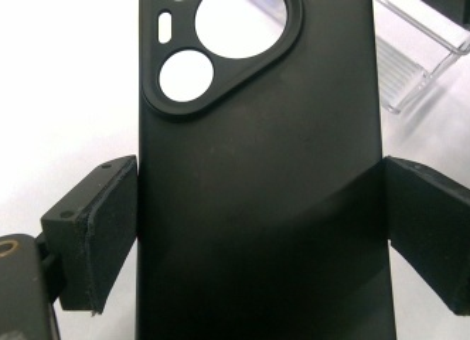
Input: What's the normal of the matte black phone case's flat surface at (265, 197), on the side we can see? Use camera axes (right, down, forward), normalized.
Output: [-0.01, -0.08, -1.00]
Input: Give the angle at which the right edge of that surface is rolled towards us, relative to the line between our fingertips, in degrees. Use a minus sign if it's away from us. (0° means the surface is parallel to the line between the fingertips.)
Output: 2
